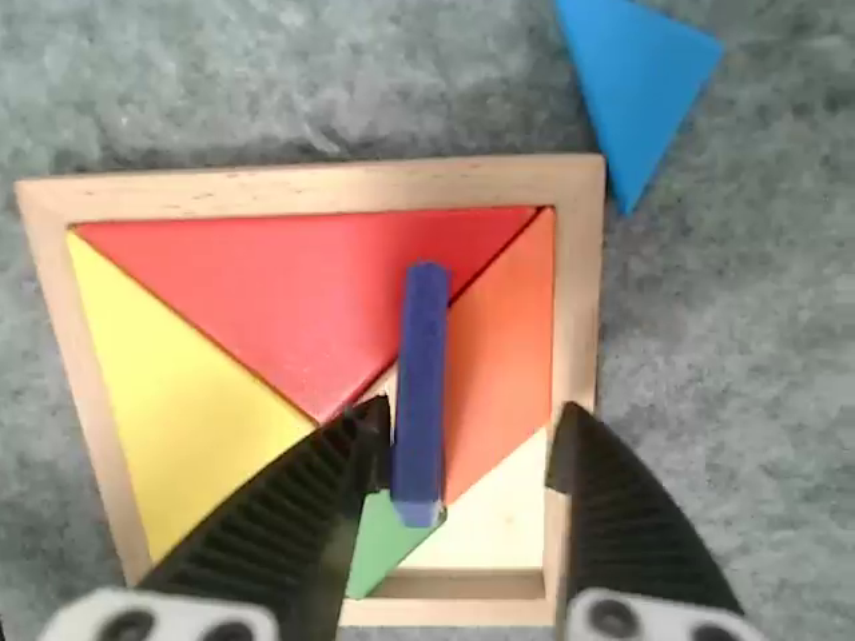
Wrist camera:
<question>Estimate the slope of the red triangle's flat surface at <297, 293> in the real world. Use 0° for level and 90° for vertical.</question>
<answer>1°.</answer>
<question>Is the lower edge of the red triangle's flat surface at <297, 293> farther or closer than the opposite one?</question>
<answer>Farther.</answer>
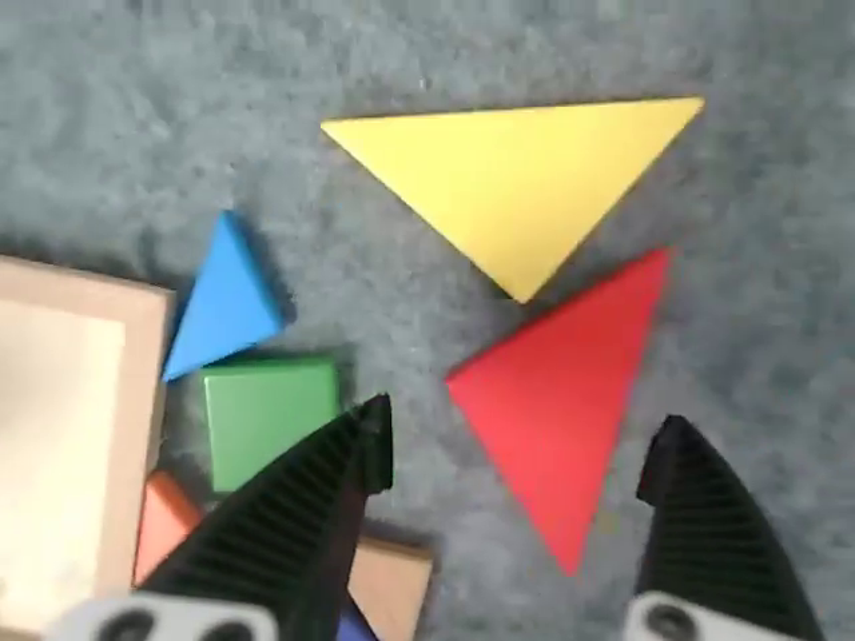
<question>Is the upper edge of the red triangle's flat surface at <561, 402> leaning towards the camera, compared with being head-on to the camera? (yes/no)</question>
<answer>Yes.</answer>
